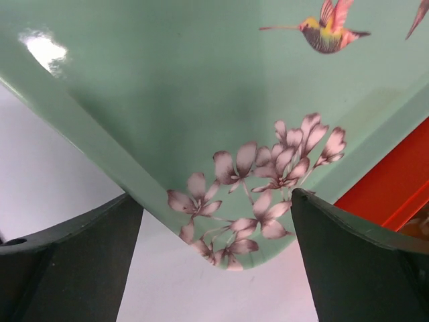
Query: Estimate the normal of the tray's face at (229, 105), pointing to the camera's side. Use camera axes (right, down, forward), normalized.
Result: (0.36, 0.39, -0.84)
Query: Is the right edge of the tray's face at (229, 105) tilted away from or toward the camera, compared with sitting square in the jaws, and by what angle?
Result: away from the camera by 22°
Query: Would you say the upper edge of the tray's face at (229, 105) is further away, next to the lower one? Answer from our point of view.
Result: no
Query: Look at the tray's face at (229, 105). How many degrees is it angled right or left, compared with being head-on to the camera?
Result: right by 25°
